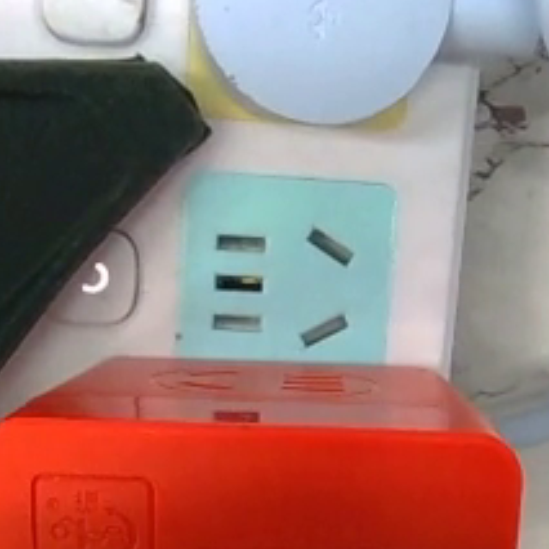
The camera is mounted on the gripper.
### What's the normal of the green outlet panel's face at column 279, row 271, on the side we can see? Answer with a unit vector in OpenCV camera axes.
(-0.07, 0.06, -1.00)

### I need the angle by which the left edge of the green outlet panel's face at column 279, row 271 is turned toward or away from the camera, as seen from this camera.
4 degrees away from the camera

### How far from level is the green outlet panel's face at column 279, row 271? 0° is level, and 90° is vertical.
20 degrees

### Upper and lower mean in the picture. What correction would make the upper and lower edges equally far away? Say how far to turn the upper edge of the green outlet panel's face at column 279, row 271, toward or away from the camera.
turn it 3 degrees away from the camera

